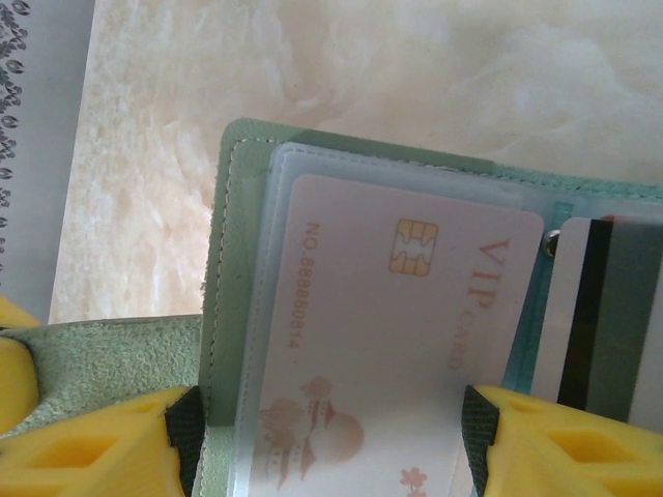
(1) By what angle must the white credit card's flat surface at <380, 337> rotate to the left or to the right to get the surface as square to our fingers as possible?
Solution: turn it 2 deg left
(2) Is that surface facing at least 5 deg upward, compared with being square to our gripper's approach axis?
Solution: yes
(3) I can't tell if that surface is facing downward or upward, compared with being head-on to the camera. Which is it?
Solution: down
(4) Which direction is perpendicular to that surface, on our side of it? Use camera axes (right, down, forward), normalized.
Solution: [0.04, 0.20, -0.98]
